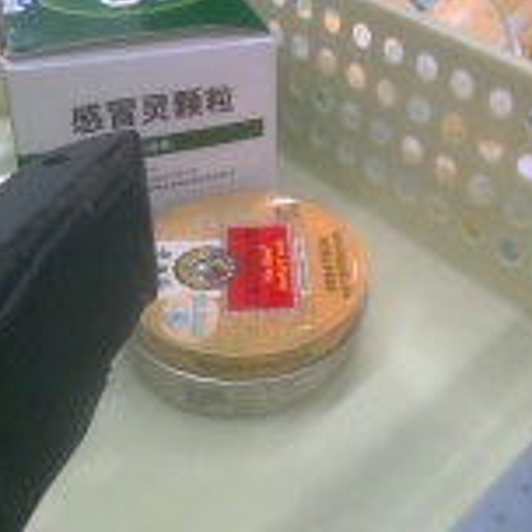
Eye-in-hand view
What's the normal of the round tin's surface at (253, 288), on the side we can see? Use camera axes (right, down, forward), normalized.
x=0.01, y=-0.72, z=-0.70

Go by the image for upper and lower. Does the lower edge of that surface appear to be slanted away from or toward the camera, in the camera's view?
toward

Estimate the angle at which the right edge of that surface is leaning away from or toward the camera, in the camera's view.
0 degrees

